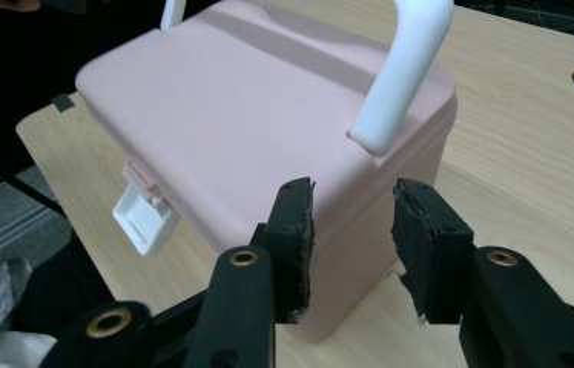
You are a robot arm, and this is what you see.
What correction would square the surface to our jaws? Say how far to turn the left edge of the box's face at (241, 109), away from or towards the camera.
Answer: turn it 7 degrees towards the camera
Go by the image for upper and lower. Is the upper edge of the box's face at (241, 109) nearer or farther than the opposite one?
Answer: farther
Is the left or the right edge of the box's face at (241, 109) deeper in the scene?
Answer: the left edge
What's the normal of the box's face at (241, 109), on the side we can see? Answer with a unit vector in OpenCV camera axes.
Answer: x=-0.20, y=-0.60, z=-0.78
